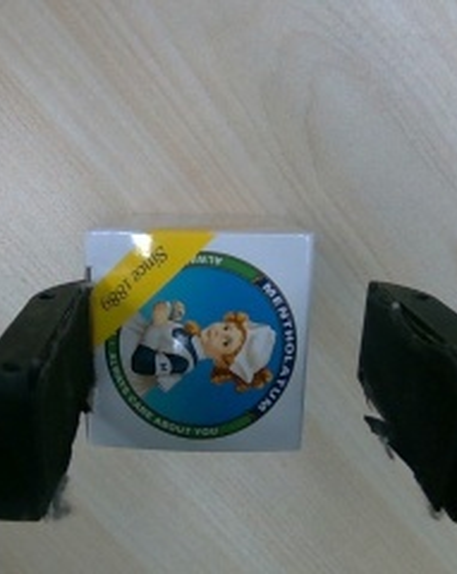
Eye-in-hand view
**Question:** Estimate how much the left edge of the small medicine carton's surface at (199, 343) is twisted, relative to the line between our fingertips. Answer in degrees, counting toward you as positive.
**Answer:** -5

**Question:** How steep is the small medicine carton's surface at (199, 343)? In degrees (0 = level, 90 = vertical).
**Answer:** 5°

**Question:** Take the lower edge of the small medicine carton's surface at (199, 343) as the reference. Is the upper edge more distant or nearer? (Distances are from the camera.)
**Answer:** nearer

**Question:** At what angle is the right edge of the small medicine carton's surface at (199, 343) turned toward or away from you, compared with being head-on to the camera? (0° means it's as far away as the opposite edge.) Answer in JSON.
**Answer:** {"direction": "toward", "degrees": 3}

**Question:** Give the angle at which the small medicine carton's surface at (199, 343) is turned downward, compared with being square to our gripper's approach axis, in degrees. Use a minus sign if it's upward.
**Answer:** -7

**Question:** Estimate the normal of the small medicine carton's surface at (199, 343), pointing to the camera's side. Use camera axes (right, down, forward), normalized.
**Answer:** (0.01, 0.19, -0.98)

